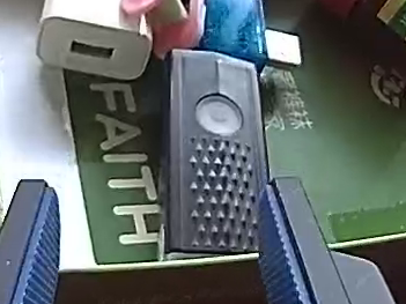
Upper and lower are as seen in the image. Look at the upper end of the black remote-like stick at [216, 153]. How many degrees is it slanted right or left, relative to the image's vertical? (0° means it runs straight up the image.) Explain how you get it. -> Ends: upper [220, 51]; lower [211, 255]
Result: Right by 2°
